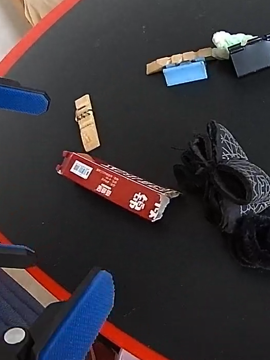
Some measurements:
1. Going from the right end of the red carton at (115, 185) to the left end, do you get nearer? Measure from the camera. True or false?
False
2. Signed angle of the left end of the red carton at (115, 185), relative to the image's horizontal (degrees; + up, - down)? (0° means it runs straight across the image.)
28
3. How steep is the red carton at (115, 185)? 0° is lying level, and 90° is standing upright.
3°
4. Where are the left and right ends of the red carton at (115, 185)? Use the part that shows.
(61, 156) and (170, 213)
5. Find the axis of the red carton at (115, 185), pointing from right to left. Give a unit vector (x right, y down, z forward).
(-0.76, -0.36, 0.54)
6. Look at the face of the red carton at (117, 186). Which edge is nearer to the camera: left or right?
Right
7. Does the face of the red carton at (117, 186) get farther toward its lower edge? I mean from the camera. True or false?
False
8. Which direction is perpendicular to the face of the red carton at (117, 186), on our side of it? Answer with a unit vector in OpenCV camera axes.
(-0.40, -0.38, -0.83)
